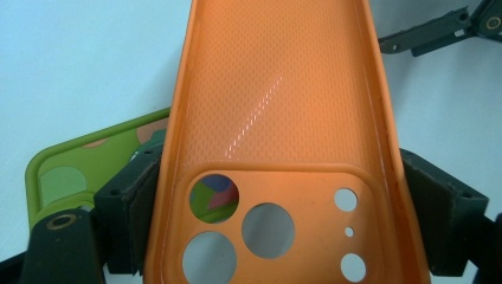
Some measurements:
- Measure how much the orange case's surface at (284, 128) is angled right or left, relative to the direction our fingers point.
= 1 degree right
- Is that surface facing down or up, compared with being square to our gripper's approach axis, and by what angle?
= 39 degrees up
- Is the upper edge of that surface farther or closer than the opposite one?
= farther
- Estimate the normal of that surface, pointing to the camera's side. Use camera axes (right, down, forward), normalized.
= (0.02, -0.37, -0.93)
